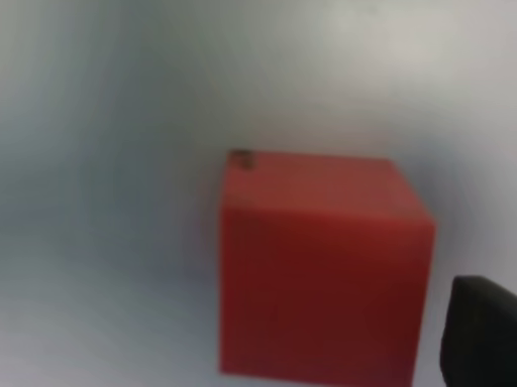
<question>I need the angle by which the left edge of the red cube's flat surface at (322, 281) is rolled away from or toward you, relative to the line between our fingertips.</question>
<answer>10° away</answer>
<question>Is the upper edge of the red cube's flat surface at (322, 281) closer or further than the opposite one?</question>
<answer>Closer</answer>
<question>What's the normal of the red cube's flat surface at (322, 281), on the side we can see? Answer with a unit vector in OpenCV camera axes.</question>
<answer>[-0.07, 0.34, -0.94]</answer>
